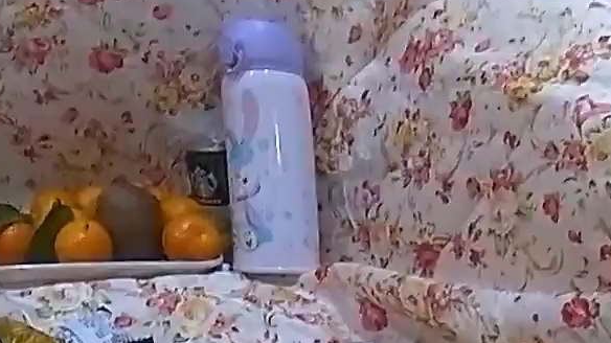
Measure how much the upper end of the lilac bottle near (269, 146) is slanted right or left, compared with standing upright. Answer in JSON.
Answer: {"direction": "left", "degrees": 6}
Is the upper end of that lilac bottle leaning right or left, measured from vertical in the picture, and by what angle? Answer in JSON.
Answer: {"direction": "left", "degrees": 5}
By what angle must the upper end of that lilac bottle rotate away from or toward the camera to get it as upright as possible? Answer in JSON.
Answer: {"turn": "toward", "degrees": 22}
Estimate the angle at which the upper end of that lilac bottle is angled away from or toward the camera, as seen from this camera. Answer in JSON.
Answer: {"direction": "away", "degrees": 9}
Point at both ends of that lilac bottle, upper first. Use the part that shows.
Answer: (254, 16) and (277, 279)
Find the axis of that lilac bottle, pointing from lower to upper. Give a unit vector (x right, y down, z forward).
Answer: [-0.02, -0.99, 0.12]
